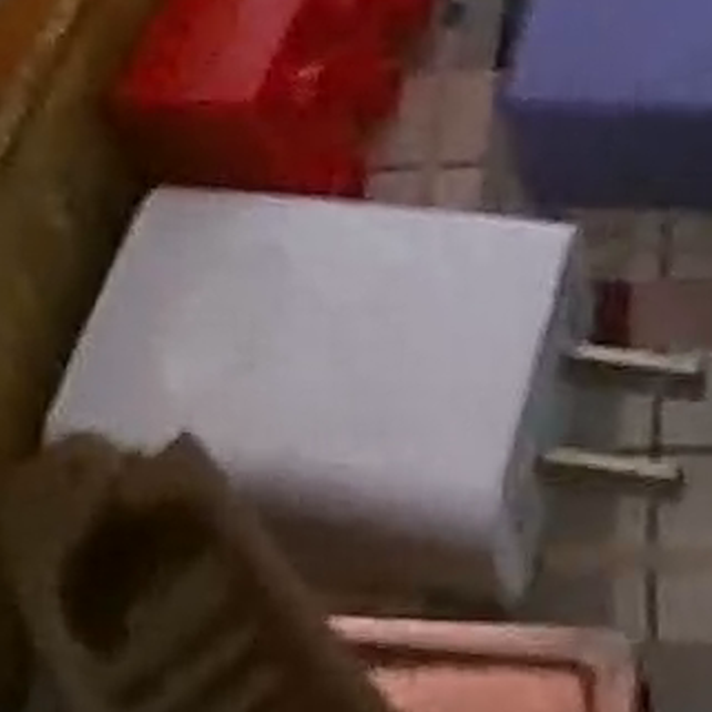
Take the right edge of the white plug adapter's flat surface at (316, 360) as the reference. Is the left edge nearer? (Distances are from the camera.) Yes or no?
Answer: no
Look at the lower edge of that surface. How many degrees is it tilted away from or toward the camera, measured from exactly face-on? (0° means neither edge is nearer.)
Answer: toward by 31°
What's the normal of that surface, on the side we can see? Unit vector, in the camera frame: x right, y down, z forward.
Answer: x=-0.25, y=-0.50, z=-0.83
